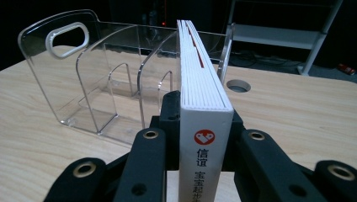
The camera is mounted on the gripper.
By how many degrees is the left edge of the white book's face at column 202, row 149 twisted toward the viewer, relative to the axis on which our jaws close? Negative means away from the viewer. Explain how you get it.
Normal (right, down, forward): [0.02, 0.47, -0.88]
Line between the fingertips: [1.00, 0.01, 0.01]
Result: 1
